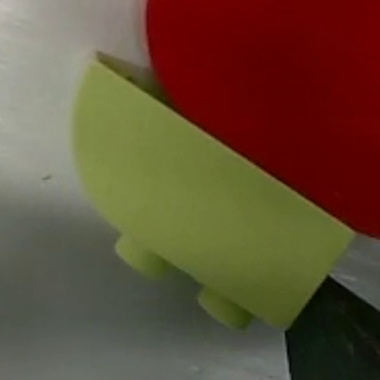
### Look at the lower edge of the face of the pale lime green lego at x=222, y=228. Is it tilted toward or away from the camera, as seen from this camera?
Away

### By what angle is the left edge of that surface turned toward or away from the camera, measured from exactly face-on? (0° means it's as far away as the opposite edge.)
5° away

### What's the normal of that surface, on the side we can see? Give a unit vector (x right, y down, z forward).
x=-0.12, y=0.19, z=-0.97

